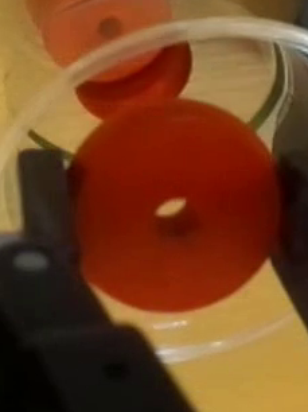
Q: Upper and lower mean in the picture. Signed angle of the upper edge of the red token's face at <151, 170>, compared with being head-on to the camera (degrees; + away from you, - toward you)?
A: -20
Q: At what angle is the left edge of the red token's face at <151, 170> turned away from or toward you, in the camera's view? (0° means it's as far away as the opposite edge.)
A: Toward me by 10 degrees.
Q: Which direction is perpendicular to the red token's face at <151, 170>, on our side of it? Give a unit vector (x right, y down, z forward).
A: [0.16, 0.37, -0.91]
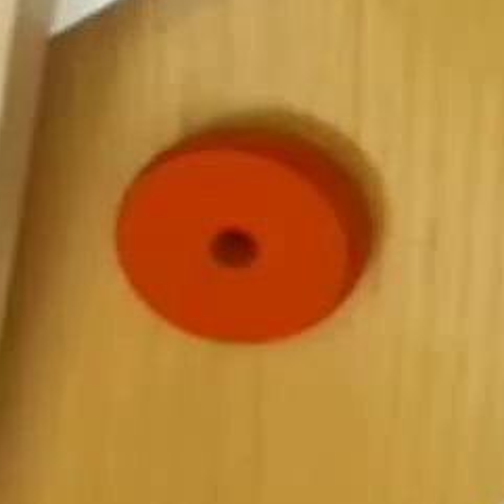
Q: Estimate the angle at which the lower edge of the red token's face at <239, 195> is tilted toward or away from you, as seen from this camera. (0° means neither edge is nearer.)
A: Away from me by 24 degrees.
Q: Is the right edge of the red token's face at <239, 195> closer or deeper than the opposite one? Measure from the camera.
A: Closer.
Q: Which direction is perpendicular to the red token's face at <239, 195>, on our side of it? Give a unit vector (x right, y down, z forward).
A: [-0.35, 0.41, -0.84]
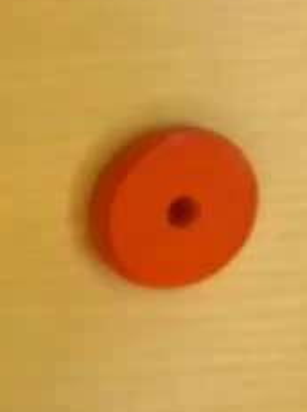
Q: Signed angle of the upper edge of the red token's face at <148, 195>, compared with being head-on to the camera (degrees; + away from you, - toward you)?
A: -11
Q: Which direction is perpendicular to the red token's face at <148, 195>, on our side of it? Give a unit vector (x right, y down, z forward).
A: [0.38, 0.19, -0.90]
